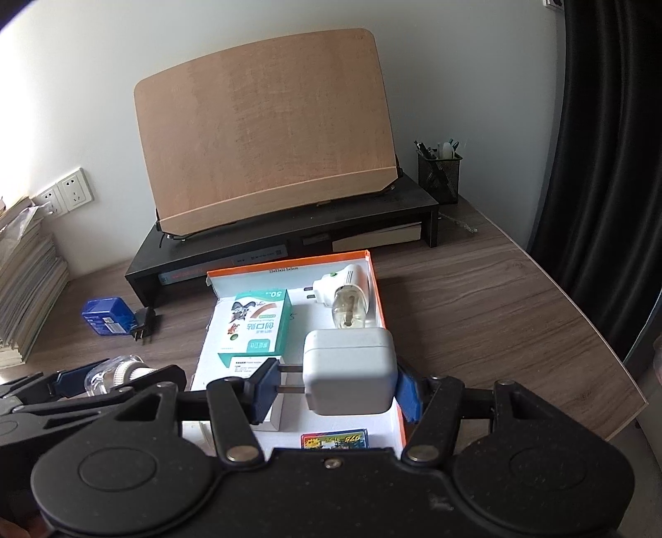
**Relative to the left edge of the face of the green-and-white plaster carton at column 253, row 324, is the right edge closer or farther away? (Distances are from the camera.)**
closer

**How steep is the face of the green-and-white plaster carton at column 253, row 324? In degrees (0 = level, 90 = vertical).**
1 degree

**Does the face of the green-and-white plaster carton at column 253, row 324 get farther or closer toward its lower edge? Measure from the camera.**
closer

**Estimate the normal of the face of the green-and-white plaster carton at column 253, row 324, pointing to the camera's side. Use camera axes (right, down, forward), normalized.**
x=-0.14, y=-0.78, z=-0.61

